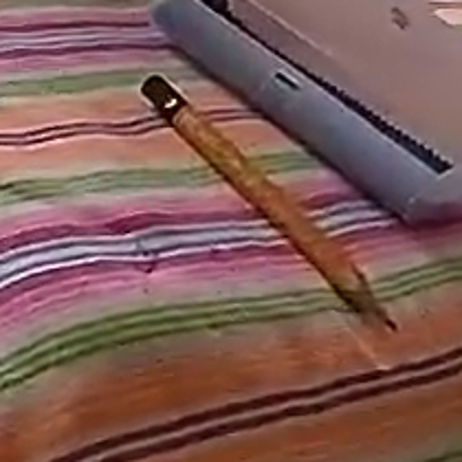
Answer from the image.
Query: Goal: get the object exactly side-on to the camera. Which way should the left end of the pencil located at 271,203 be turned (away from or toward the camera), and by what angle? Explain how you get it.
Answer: Ends: left 142,82; right 395,328
Axis, right to left (right, down, forward): [-0.61, -0.60, 0.52]
Result: Turn it 32° toward the camera
